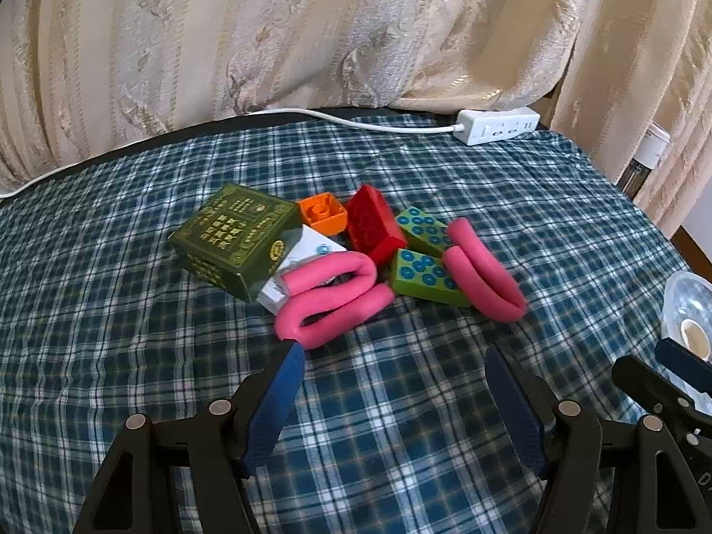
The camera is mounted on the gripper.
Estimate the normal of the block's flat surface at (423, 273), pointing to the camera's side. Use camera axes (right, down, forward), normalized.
(0.20, -0.60, -0.77)

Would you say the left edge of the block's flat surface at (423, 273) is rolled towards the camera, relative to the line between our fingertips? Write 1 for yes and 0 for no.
1

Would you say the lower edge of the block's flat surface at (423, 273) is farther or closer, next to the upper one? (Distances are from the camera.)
Closer.

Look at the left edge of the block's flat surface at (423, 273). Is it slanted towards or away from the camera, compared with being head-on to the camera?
Towards the camera.

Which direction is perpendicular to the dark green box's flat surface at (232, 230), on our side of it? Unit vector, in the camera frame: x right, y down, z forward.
(0.03, -0.63, -0.78)

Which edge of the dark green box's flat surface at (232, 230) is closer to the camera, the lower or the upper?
The lower edge.

